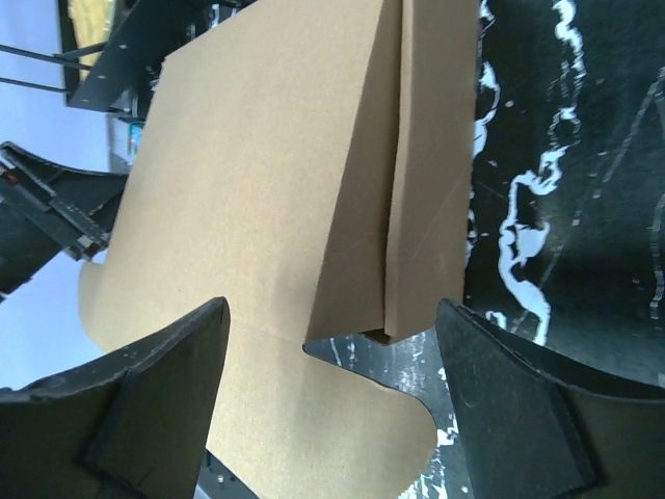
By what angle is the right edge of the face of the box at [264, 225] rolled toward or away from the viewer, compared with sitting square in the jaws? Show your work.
Normal (right, down, forward): x=-0.69, y=-0.20, z=-0.70
Line between the fingertips: x=1.00, y=-0.01, z=-0.01
Result: toward by 42°
